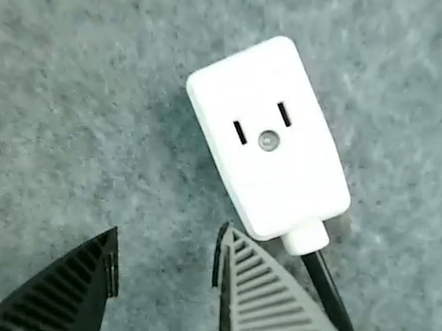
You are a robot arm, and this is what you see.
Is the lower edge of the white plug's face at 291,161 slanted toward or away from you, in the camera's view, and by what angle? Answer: 0°
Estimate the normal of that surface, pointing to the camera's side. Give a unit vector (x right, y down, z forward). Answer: [-0.05, 0.02, -1.00]
